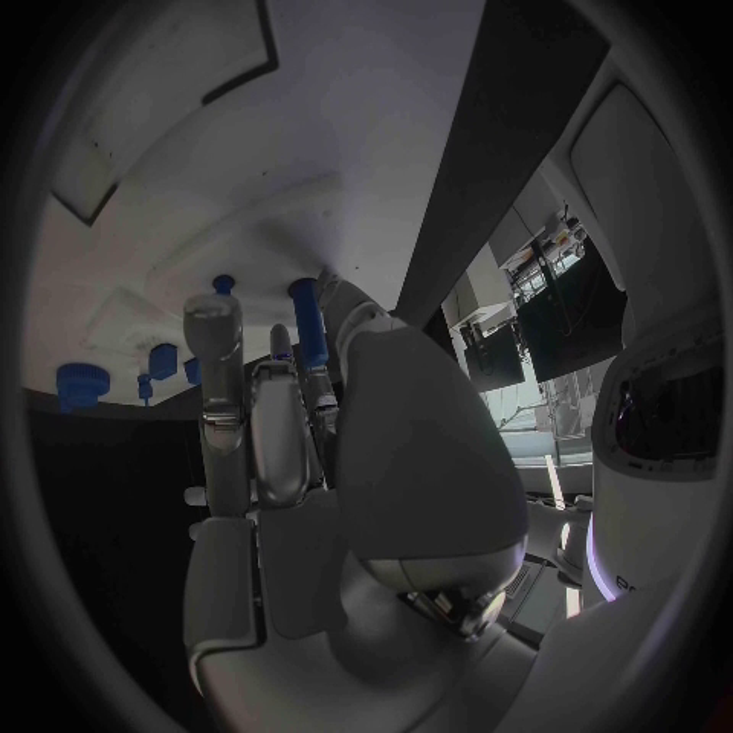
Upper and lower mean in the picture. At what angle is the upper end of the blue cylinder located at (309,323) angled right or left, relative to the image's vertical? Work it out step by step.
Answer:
Ends: upper (300,280); lower (318,366)
Result: 11 degrees left
